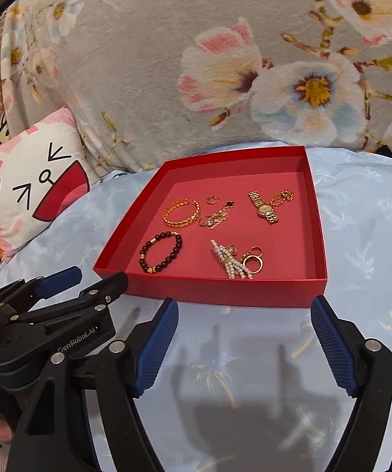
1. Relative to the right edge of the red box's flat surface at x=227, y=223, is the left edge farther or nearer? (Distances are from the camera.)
Farther.
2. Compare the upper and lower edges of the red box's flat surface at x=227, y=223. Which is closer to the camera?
The lower edge.
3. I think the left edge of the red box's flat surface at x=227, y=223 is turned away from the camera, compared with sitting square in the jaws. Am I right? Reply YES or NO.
YES
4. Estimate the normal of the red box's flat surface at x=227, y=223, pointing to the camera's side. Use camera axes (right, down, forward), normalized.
(-0.31, -0.68, -0.66)
